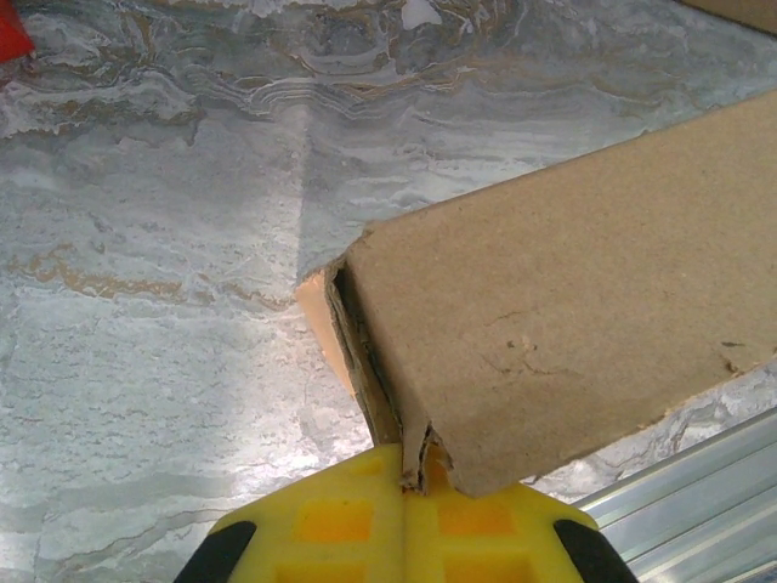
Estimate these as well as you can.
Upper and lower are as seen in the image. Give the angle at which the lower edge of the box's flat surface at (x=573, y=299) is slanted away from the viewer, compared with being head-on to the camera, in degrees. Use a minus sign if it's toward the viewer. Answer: -25
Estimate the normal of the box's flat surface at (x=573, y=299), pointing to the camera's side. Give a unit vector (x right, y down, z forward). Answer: [0.04, -0.41, -0.91]
